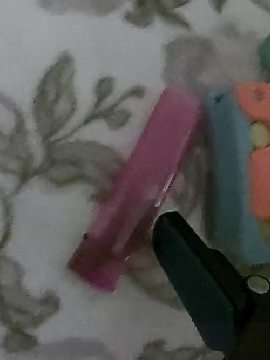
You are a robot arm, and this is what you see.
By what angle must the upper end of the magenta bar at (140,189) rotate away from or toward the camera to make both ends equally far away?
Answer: turn it 7 degrees toward the camera
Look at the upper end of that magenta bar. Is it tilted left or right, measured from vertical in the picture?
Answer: right
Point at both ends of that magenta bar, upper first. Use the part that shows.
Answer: (186,91) and (84,282)
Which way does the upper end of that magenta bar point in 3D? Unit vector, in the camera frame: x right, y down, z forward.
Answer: x=0.47, y=-0.88, z=0.13
